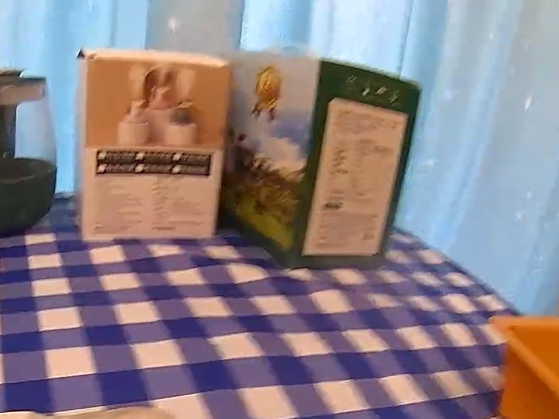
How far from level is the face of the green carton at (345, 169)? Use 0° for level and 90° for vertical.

89 degrees

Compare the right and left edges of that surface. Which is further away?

The right edge

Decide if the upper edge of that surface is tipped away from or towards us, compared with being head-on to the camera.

Towards us

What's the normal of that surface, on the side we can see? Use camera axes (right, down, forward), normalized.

[0.49, 0.33, -0.81]

